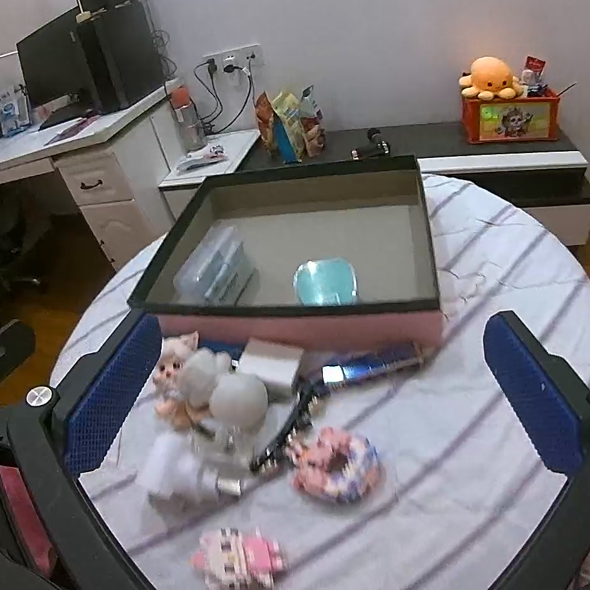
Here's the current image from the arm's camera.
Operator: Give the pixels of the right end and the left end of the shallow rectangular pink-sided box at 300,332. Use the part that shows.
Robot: 443,329 and 157,322
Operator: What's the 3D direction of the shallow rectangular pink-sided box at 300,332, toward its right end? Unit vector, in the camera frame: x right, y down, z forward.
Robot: [0.97, 0.00, -0.26]
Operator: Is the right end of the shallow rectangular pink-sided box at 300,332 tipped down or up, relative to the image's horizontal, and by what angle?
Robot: 1 degree down.
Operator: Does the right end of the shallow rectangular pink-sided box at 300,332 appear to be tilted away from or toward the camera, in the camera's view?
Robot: Toward.
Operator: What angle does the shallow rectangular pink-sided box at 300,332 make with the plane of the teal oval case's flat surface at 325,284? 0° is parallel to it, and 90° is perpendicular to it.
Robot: 2 degrees.
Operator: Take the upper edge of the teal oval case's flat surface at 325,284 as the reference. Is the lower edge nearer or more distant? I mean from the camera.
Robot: Nearer.
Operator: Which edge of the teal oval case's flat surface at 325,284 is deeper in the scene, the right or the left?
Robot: Left.
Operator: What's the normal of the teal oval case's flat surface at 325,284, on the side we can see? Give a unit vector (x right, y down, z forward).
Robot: [-0.17, -0.57, -0.80]
